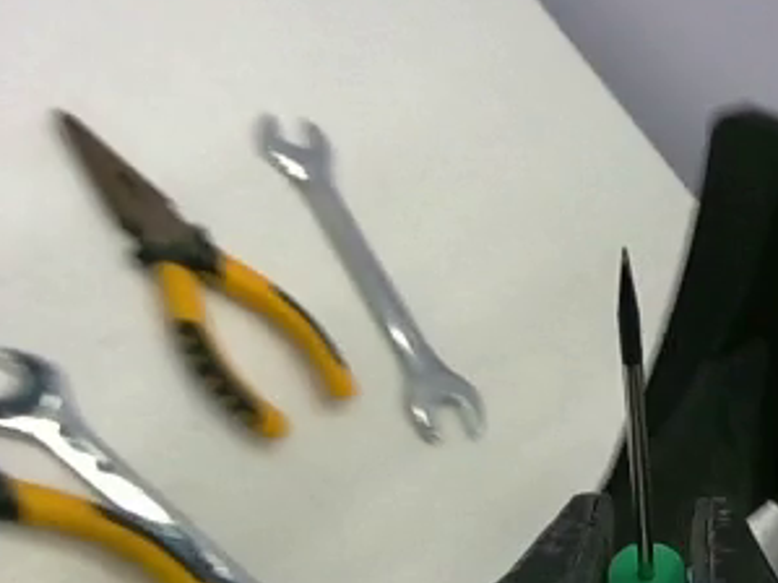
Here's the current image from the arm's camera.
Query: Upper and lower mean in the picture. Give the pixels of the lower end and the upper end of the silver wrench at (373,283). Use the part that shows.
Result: (463,444) and (275,110)
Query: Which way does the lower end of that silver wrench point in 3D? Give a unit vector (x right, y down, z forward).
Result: [0.45, 0.84, -0.31]
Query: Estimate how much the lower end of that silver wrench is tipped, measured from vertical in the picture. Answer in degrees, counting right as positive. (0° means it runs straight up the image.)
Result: 29
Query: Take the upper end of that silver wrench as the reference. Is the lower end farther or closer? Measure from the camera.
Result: closer
